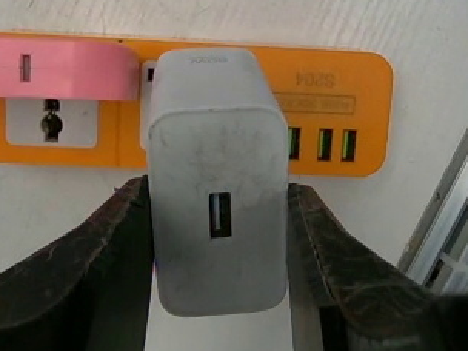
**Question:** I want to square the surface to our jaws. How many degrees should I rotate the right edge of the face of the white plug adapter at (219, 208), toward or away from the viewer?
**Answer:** Turn it 6° toward the viewer

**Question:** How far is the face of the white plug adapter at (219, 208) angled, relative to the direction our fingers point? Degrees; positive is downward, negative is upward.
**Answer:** -33

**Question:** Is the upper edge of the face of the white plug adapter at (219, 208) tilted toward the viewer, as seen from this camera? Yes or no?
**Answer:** Yes

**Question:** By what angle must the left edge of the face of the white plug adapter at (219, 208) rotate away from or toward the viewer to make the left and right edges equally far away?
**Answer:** Turn it 3° away from the viewer

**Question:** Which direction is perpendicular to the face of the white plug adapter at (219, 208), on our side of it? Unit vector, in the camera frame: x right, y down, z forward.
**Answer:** [0.08, 0.36, -0.93]

